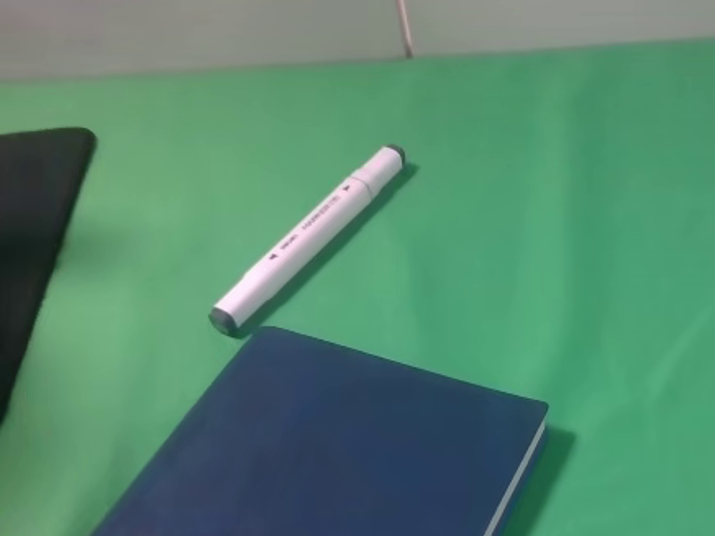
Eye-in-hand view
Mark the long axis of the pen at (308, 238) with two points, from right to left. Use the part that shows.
(401, 151) and (214, 325)

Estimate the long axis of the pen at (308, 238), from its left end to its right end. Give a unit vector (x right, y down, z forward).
x=0.60, y=-0.61, z=0.51

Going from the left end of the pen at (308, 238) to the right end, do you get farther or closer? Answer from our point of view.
Farther

